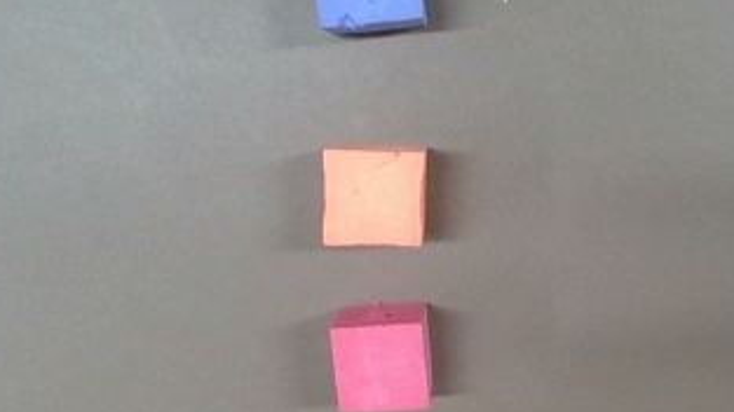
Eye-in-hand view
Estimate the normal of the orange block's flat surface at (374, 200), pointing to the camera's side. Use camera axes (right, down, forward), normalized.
(-0.12, 0.07, -0.99)

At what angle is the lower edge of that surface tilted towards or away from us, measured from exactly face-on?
Away by 4 degrees

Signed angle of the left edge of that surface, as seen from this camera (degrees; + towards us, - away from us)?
-6

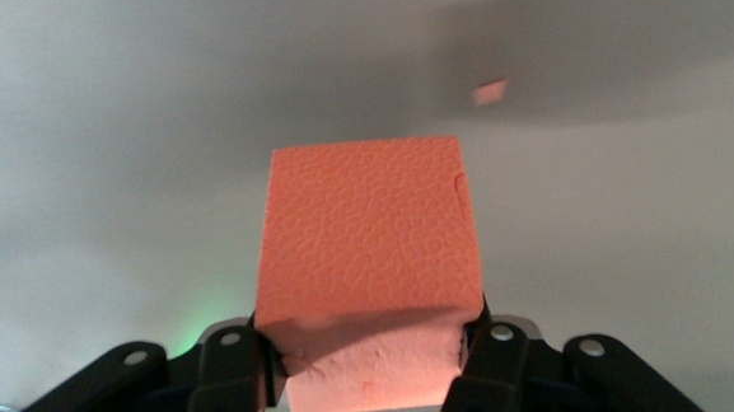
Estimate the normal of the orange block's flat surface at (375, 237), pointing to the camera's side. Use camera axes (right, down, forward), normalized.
(-0.09, -0.49, -0.87)

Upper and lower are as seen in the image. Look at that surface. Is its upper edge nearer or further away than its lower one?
Further away

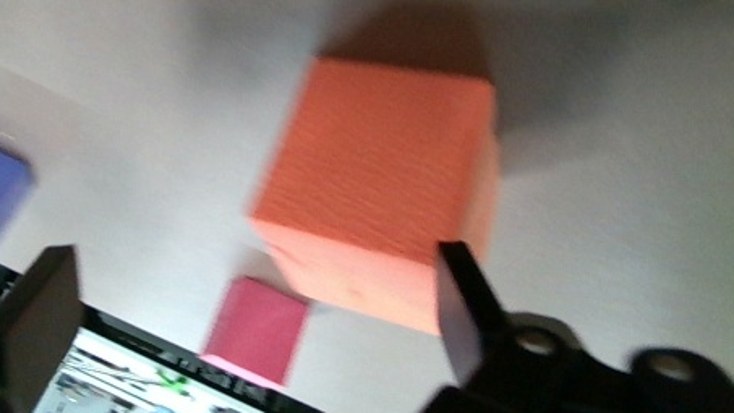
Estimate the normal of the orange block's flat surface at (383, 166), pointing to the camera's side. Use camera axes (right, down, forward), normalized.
(-0.19, -0.41, -0.89)

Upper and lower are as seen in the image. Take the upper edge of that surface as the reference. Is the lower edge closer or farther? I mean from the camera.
Closer

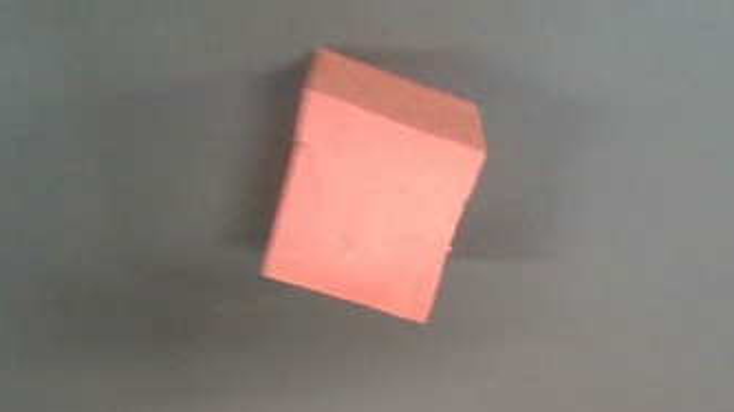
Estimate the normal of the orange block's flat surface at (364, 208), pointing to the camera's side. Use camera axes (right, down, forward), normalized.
(-0.08, 0.28, -0.96)

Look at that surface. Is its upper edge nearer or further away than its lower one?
Nearer

